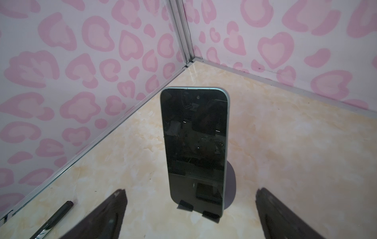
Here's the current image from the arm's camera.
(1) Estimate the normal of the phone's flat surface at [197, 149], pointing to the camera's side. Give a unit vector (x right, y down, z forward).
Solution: [-0.41, 0.32, -0.85]
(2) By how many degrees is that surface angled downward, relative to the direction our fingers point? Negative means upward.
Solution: -6
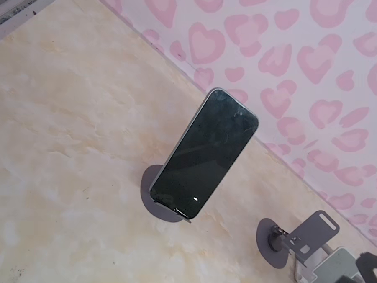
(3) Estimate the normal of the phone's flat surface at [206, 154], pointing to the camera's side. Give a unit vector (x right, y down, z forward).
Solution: [0.39, 0.39, -0.83]
